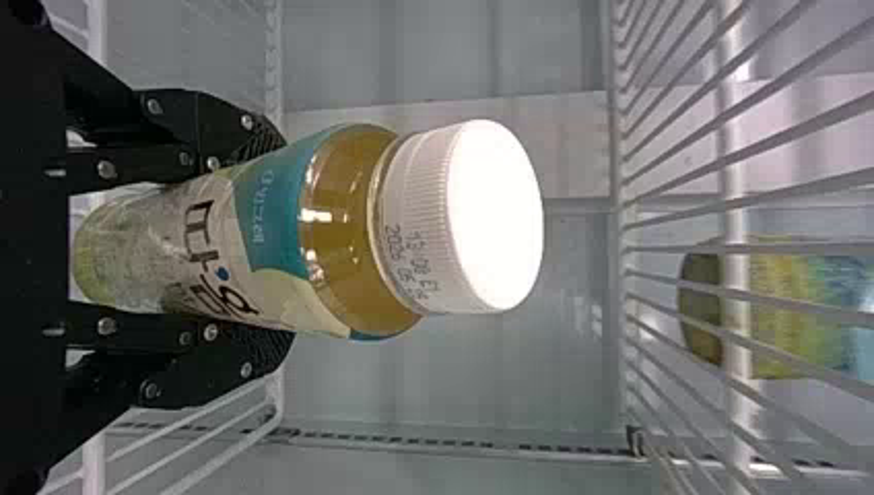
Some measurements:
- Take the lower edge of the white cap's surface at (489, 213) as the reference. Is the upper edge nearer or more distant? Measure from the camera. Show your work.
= Normal (right, down, forward): [0.72, -0.09, -0.69]
Result: More distant.
